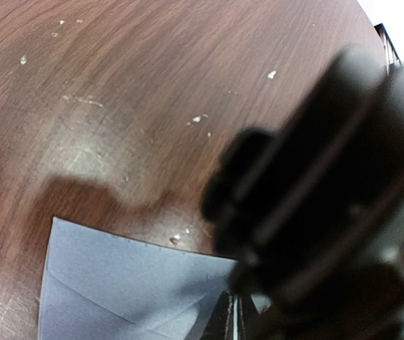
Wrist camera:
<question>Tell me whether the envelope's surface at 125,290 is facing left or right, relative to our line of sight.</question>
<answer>Right.</answer>
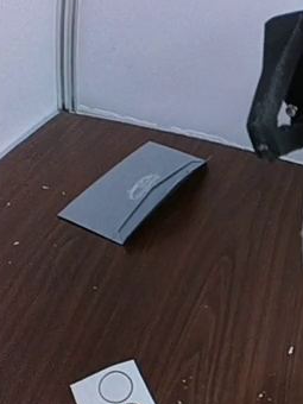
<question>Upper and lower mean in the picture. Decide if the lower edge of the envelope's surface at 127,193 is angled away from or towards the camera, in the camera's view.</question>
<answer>Towards.</answer>
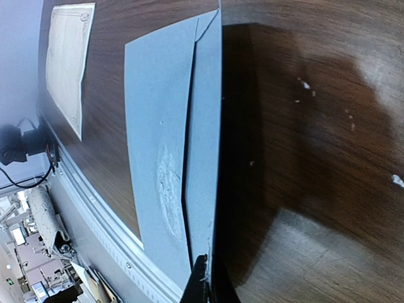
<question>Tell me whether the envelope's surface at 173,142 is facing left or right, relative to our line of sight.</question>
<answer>Left.</answer>
